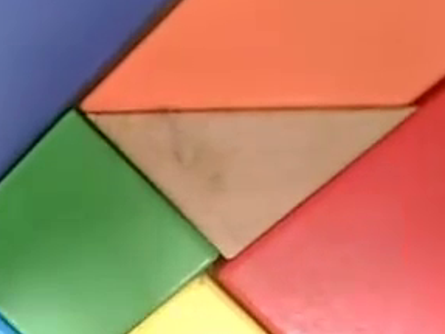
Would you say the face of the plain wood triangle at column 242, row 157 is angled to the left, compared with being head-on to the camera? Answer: No.
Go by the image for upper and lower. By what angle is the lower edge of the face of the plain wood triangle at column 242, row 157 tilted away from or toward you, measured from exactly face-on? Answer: Away by 13 degrees.
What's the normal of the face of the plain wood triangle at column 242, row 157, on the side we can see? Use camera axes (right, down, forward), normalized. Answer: [0.15, 0.23, -0.96]
